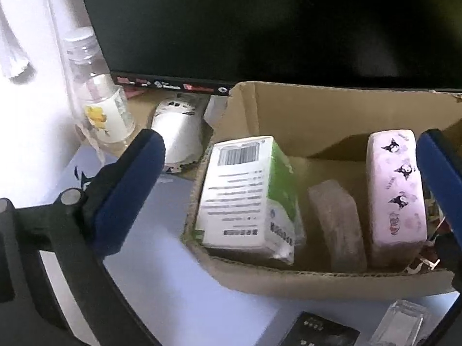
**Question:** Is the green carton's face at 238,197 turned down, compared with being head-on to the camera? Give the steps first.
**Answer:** Normal (right, down, forward): [-0.47, -0.50, -0.72]
Result: No.

